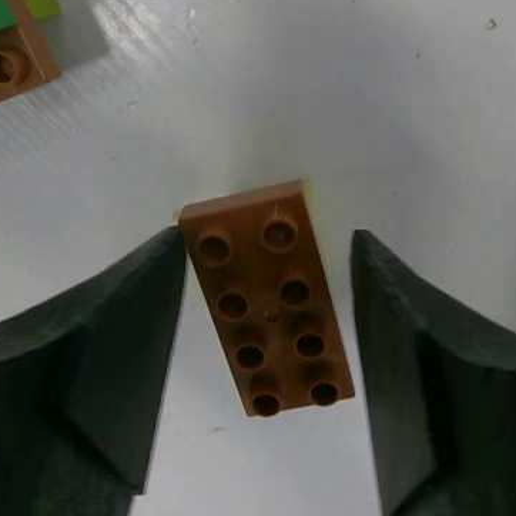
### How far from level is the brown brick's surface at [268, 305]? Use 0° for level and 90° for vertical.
6 deg

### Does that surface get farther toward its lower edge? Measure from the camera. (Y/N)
Y

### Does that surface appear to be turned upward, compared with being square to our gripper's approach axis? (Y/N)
Y

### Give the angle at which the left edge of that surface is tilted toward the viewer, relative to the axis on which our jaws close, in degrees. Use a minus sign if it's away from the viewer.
0

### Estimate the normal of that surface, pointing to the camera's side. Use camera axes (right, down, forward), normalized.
[-0.05, 0.42, -0.91]

